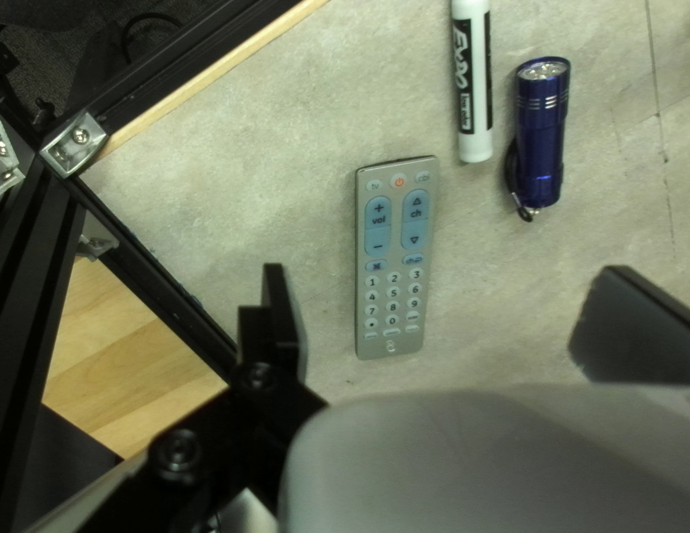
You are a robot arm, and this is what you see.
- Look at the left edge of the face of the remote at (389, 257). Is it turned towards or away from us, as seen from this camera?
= towards
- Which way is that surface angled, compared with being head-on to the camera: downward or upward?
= down
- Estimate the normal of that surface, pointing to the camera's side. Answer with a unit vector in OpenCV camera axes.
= (0.29, 0.54, -0.79)
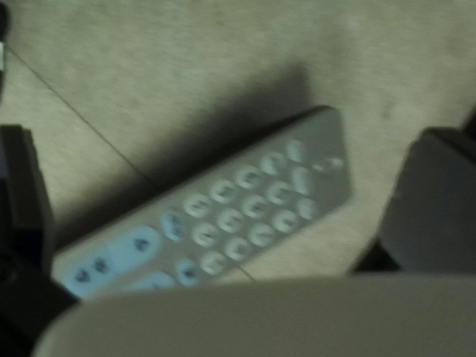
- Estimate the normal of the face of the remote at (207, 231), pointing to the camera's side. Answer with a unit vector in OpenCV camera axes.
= (0.63, 0.34, -0.70)
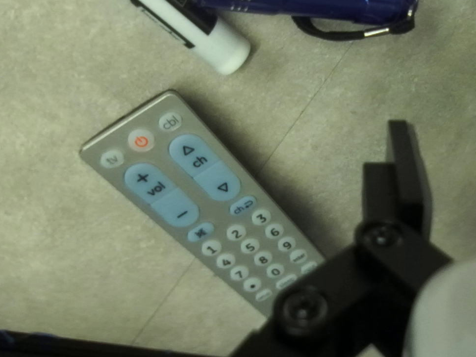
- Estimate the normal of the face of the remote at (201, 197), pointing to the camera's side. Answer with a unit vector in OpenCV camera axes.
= (0.12, 0.59, -0.80)
